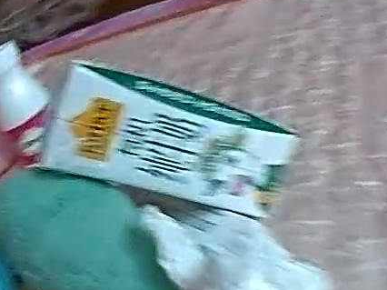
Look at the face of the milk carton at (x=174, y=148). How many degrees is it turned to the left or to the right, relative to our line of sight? 16 degrees right.
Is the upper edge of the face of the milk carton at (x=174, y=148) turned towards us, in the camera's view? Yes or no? Yes.
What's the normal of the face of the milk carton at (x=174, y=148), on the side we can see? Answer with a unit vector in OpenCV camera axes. x=0.30, y=0.22, z=-0.93
